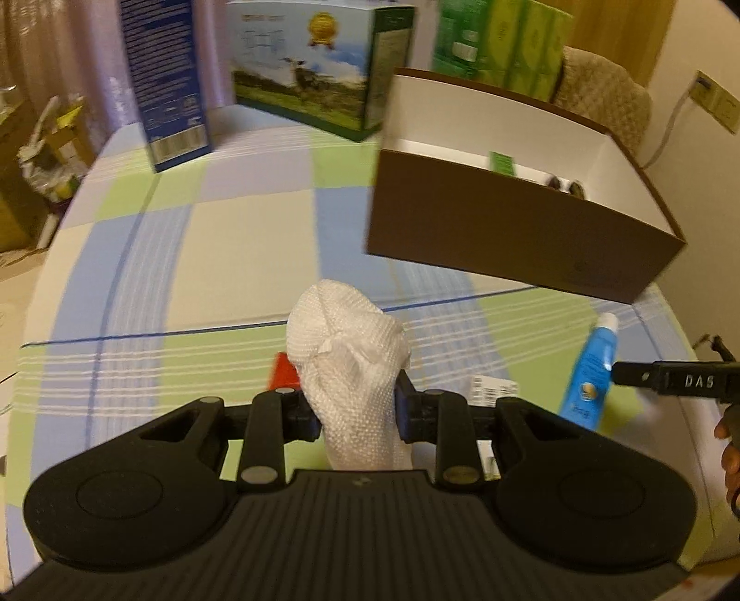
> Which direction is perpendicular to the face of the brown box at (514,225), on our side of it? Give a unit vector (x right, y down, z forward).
[-0.13, 0.82, -0.56]
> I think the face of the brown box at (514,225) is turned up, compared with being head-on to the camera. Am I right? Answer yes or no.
No
